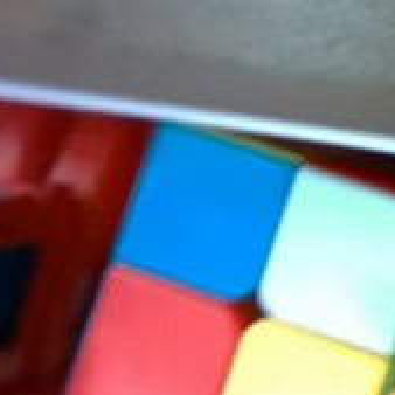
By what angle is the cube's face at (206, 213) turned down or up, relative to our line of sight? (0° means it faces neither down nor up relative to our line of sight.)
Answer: 11 deg down
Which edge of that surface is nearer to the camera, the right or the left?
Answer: the right edge
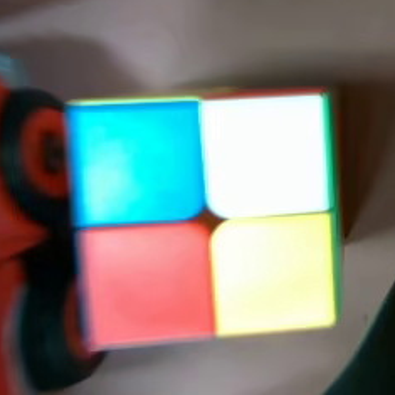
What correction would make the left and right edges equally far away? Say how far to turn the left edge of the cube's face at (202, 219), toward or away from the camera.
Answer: turn it 16 deg toward the camera
